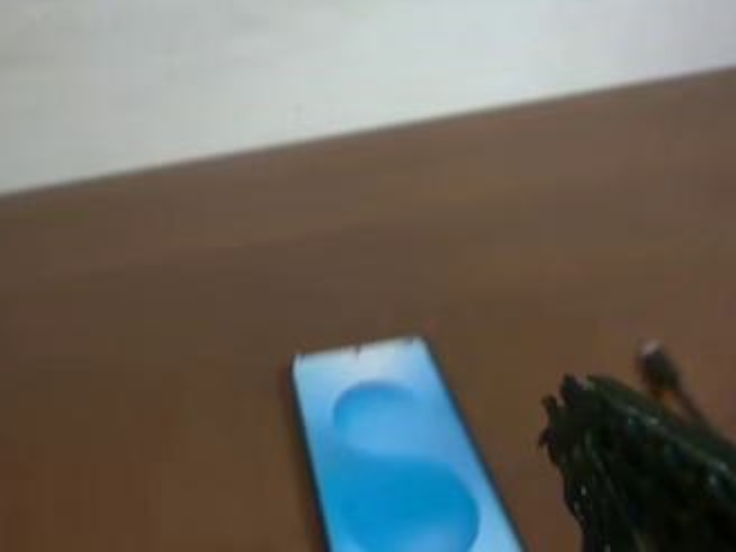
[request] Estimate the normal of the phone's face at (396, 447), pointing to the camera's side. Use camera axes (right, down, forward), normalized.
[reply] x=-0.04, y=-0.78, z=-0.63
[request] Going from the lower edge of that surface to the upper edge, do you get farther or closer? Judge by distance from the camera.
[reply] Farther.
